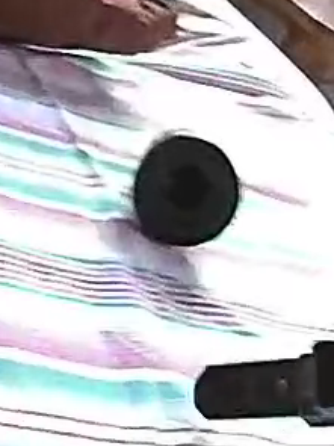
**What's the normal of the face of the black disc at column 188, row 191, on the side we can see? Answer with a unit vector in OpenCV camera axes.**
(0.11, 0.22, -0.97)

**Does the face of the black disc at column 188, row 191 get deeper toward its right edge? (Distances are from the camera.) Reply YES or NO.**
YES

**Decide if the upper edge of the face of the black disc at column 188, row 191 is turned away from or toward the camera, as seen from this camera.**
toward

